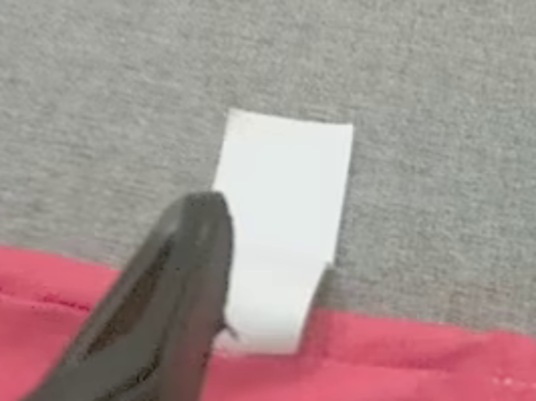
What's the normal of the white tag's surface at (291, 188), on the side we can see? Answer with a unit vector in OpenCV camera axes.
x=-0.07, y=-0.60, z=-0.80
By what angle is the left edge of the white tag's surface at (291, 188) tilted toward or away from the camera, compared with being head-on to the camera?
Away by 4°.
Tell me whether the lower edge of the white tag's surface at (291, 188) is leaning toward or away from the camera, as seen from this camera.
Toward.
